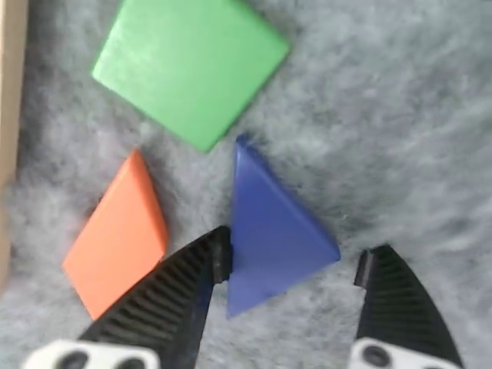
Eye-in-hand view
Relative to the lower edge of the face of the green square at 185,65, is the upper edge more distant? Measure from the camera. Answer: no
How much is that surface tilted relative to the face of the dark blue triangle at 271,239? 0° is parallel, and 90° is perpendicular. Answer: 1 deg
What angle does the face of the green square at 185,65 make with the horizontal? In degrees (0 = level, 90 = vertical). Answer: 2 deg
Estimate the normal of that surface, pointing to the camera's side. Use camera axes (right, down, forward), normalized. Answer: x=-0.06, y=0.49, z=-0.87
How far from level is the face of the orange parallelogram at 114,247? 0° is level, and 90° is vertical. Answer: 3 deg
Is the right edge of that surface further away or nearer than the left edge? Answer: nearer
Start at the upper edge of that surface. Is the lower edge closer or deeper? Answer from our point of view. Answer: deeper
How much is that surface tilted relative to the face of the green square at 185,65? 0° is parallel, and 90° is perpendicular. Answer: 1 deg
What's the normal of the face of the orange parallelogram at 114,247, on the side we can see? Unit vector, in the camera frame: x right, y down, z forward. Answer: x=-0.08, y=0.48, z=-0.87
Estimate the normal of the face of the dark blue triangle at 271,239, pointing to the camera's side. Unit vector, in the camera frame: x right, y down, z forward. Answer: x=-0.05, y=0.50, z=-0.86
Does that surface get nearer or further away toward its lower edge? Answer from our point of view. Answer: further away
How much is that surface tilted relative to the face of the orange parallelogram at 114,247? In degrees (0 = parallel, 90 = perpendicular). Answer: 2 deg
